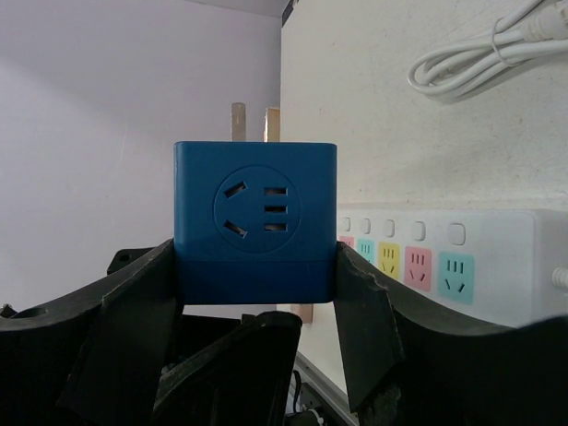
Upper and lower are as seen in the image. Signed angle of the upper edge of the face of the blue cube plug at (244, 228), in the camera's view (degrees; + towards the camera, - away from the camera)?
5
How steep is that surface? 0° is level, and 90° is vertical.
78 degrees.
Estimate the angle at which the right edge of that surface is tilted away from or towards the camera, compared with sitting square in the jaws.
5 degrees away from the camera.
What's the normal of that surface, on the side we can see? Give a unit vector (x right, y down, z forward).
[0.11, 0.04, -0.99]
